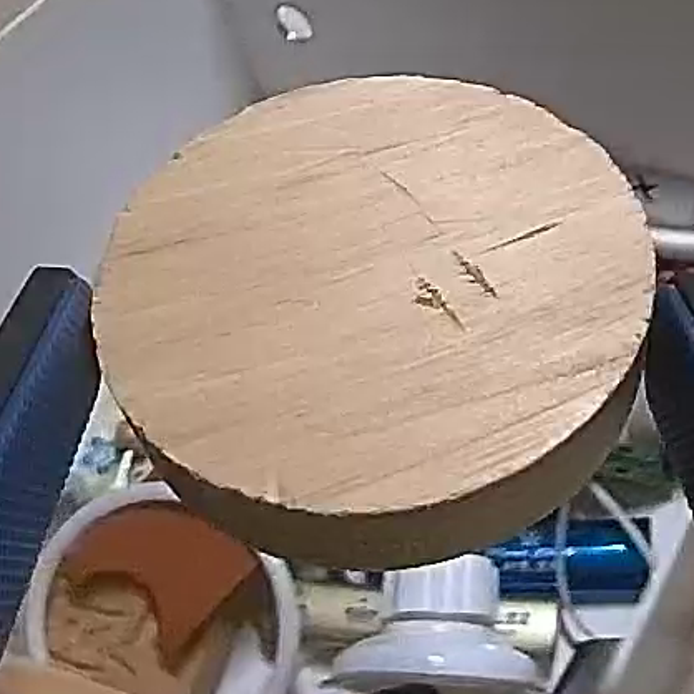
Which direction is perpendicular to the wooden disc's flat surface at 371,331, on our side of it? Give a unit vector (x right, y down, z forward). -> [-0.11, -0.52, -0.85]
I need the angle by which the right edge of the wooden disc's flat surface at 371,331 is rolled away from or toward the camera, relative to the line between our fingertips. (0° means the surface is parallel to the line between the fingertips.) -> 6° toward the camera.
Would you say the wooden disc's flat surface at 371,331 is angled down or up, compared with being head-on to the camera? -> Up.
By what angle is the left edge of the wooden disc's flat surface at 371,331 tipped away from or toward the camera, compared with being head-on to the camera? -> 7° away from the camera.
